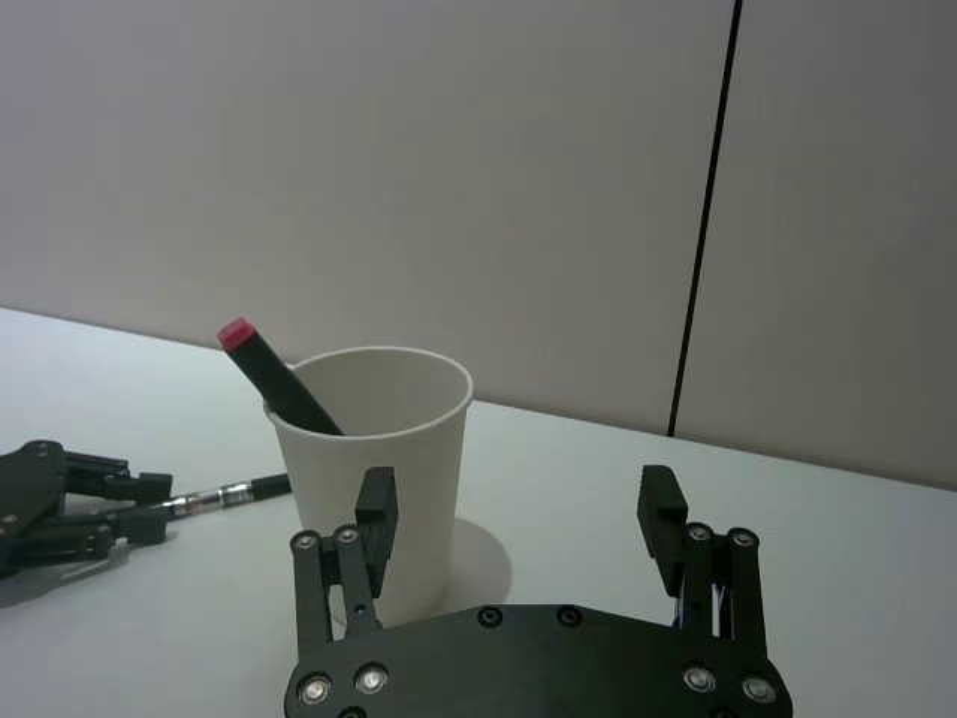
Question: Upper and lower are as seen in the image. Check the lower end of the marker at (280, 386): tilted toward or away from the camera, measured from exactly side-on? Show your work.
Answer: Ends: lower (334, 441); upper (224, 328)
Axis, upper to lower (right, down, forward): [0.47, 0.69, 0.56]
Result: Away.

